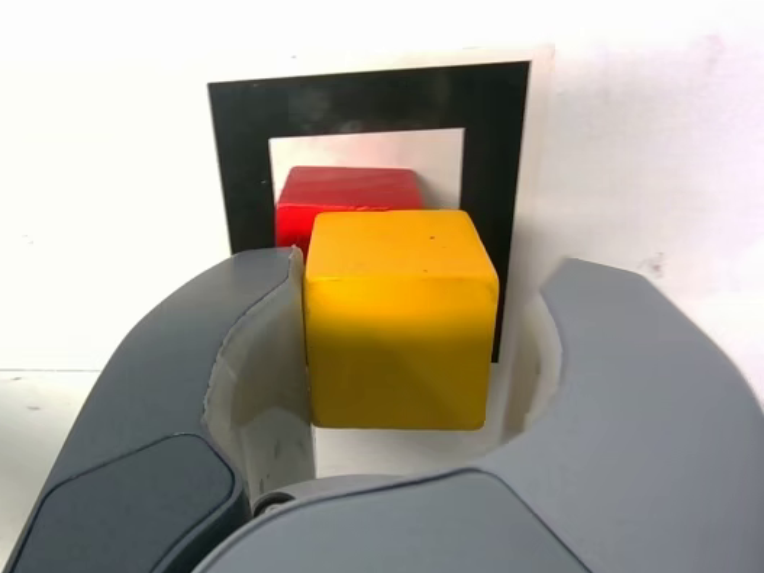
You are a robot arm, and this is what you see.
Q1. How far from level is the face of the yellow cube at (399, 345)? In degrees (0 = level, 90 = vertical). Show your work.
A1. Normal (right, down, forward): (0.01, 0.36, -0.93)
Up: (0.02, 0.45, -0.89)
Result: 6°

